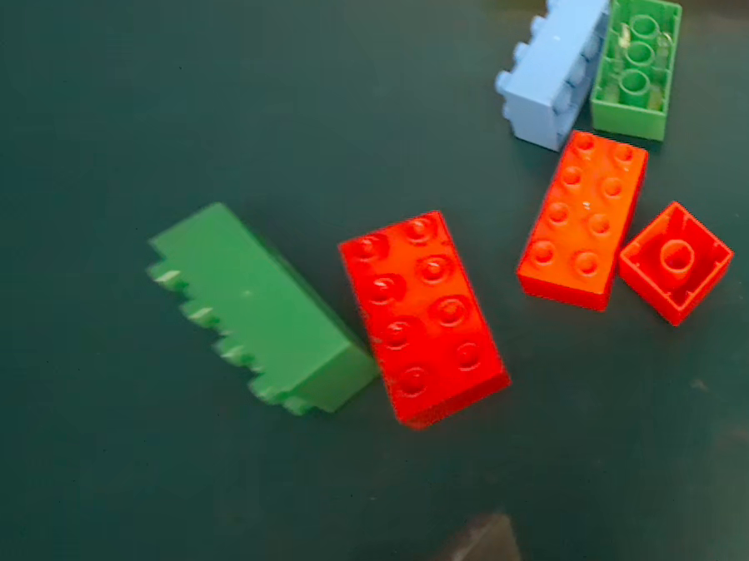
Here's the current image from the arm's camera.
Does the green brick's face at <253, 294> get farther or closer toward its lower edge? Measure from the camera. closer
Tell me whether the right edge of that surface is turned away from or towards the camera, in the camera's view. towards
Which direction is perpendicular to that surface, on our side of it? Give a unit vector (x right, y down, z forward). (-0.34, -0.35, -0.87)
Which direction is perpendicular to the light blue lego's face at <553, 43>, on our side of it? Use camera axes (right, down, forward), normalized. (-0.32, -0.33, -0.89)
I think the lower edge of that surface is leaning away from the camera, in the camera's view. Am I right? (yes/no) no
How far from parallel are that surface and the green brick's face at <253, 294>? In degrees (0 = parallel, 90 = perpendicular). 2°
